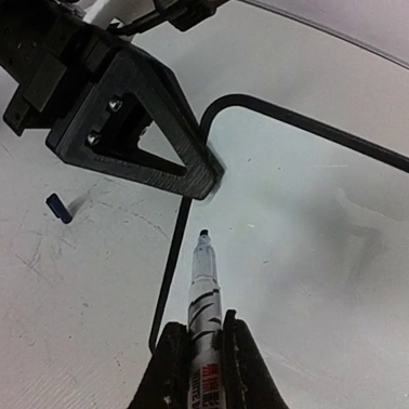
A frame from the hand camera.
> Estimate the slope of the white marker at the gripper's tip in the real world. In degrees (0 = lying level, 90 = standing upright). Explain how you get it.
Ends: lower <206, 408>; upper <204, 231>
Axis, upper to lower (right, down, forward): [0.01, 0.47, -0.89]
Up: [-0.07, -0.53, -0.85]
Result: 30°
